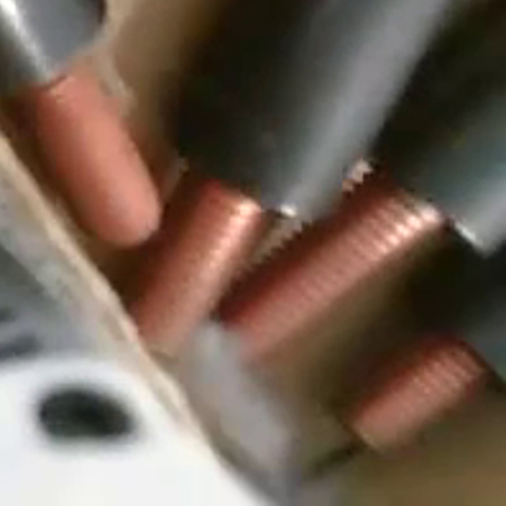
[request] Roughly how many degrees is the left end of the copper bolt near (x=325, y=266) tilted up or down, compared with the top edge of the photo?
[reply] 37° down
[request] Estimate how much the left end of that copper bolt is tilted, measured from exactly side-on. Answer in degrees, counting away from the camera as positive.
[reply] 4
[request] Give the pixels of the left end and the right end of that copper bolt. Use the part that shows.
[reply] (x=232, y=337) and (x=420, y=192)
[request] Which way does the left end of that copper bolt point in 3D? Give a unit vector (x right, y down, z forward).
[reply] [-0.76, 0.64, 0.10]
